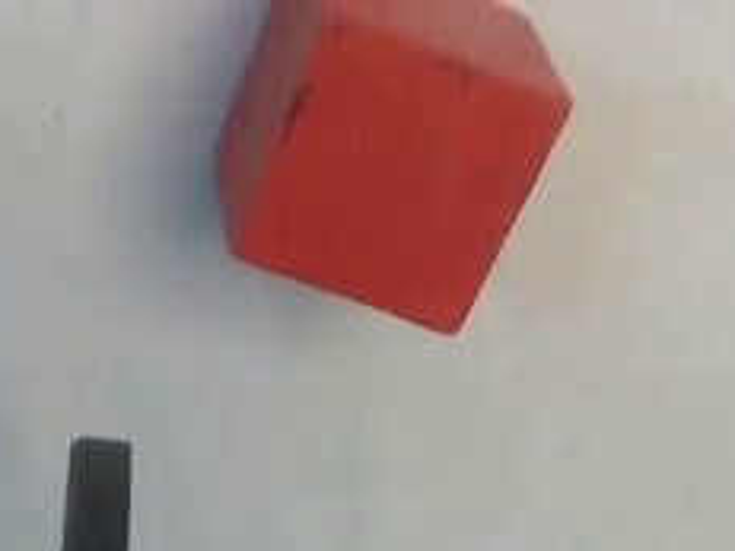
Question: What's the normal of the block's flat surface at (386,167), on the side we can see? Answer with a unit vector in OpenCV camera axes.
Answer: x=0.07, y=0.44, z=-0.90

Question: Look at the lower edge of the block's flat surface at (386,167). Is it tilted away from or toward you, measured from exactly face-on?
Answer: away from me

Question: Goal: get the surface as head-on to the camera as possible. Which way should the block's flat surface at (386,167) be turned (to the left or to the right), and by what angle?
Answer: turn it 5 degrees to the left

